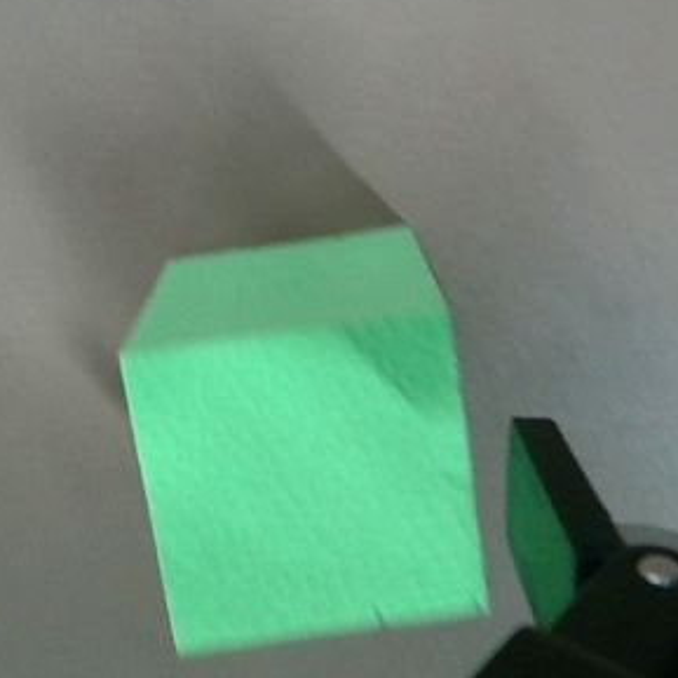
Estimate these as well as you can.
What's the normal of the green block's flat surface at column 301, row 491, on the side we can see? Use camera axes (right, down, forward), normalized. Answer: x=0.08, y=0.35, z=-0.93
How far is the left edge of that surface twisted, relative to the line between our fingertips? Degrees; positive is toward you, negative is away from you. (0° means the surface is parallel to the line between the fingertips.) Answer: 2
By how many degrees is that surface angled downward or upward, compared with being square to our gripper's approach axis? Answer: 2 degrees down.
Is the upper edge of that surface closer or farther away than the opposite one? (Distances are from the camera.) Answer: Closer.
